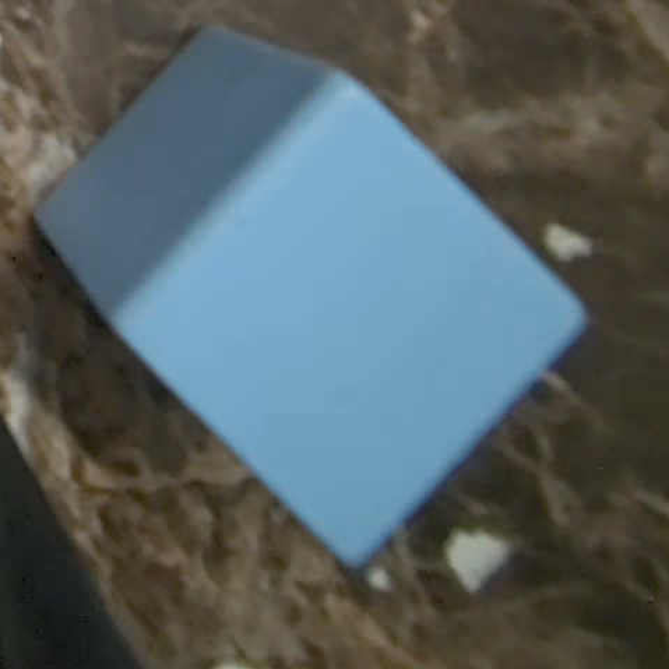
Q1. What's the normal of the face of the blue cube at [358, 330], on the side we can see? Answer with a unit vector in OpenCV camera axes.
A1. [0.45, 0.35, -0.82]

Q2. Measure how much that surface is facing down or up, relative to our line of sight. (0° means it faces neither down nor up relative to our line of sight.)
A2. Down by 23 deg.

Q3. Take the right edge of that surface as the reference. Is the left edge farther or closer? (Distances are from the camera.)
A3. Closer.

